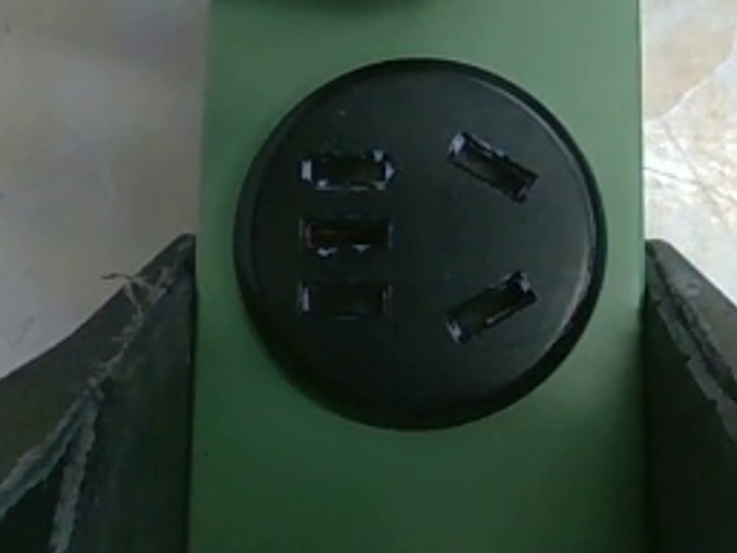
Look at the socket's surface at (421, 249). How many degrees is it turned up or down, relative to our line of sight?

up by 8 degrees

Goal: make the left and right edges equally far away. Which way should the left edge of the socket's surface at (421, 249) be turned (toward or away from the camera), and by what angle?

turn it toward the camera by 1 degree

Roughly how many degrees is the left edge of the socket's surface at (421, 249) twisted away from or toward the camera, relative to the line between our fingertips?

away from the camera by 1 degree

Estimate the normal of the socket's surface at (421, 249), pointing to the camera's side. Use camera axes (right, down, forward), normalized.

[-0.05, -0.12, -0.99]

